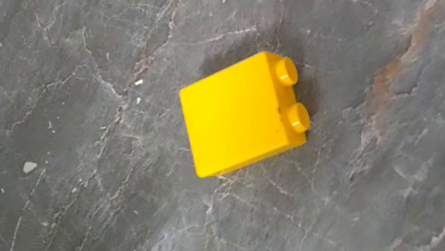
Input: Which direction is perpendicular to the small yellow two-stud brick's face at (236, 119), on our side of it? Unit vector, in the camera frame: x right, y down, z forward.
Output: (-0.57, 0.00, -0.82)
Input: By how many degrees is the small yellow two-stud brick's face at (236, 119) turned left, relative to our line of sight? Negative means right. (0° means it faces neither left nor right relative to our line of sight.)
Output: 33
